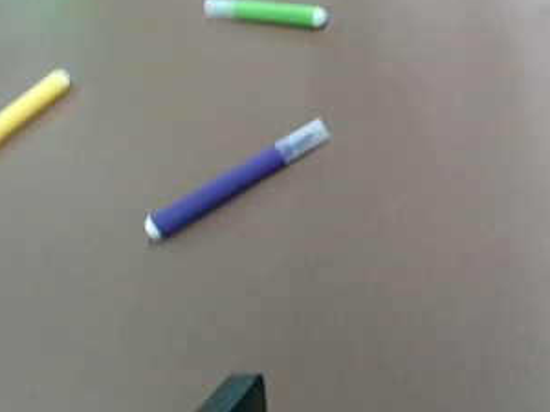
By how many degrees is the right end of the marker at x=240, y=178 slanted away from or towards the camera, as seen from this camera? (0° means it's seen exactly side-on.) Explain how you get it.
Ends: right x=325, y=127; left x=147, y=234
Axis, left to right (right, down, forward): [0.84, -0.54, 0.03]
Result: Away by 1 degree.
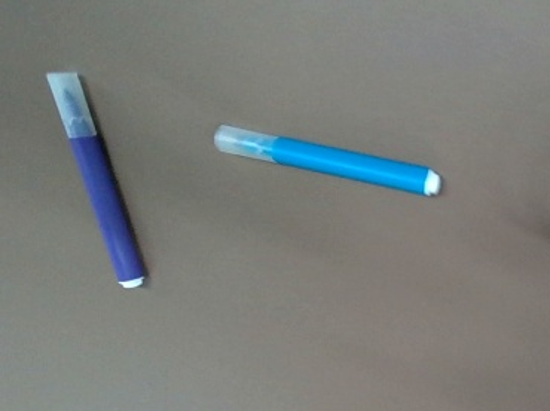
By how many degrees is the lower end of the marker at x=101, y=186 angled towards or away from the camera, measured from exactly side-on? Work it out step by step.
Ends: lower x=135, y=286; upper x=61, y=72
Axis, upper to lower (right, down, forward): [0.18, 0.97, 0.15]
Result: Away by 5 degrees.
